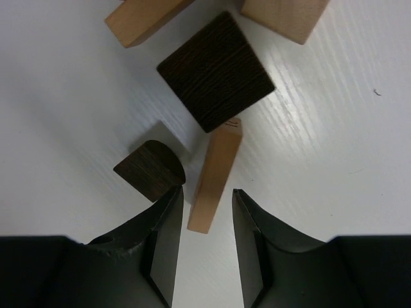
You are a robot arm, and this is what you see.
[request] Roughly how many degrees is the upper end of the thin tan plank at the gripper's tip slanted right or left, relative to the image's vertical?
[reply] 17° right
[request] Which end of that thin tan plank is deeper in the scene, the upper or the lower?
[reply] the lower end
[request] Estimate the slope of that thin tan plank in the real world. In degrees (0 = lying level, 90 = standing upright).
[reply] 1°
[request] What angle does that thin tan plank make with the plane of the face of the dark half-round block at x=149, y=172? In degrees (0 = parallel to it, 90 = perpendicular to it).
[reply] 2°
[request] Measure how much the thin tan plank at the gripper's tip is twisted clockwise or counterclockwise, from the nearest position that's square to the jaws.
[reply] 14° clockwise
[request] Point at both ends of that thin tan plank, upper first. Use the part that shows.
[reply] x=231, y=116 and x=197, y=232
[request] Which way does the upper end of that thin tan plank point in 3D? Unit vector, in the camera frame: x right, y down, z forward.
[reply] [0.22, -0.84, -0.50]
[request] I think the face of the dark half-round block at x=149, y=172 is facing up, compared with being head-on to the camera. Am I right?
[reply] nope
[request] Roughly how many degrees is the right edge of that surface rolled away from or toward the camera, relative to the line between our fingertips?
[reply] 3° toward the camera
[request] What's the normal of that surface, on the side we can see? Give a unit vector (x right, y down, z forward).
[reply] [-0.06, 0.46, -0.88]
